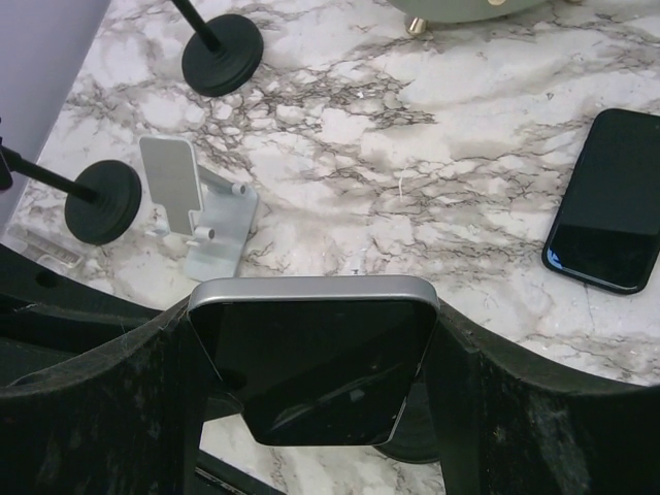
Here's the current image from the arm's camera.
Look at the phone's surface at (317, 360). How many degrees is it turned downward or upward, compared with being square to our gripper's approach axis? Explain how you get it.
Normal (right, down, forward): (0.01, 0.69, -0.72)
Fingers: (0.00, -0.76, 0.65)
Result: Up by 5°
